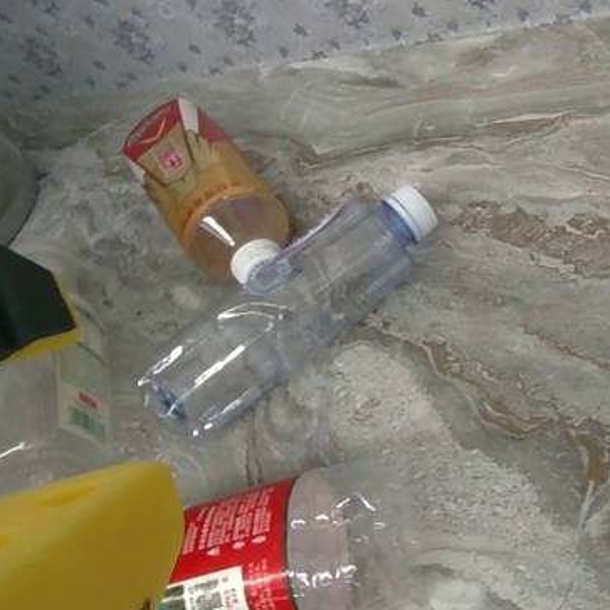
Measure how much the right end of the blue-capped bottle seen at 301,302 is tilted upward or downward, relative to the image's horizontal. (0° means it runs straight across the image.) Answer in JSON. {"direction": "up", "degrees": 39}
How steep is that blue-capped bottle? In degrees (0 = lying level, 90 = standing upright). 1°
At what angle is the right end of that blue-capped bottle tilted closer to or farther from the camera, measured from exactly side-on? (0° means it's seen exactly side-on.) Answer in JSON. {"direction": "closer", "degrees": 1}
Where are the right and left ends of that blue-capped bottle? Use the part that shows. 426,200 and 160,417
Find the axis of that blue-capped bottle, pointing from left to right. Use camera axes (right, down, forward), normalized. (0.77, -0.64, -0.02)
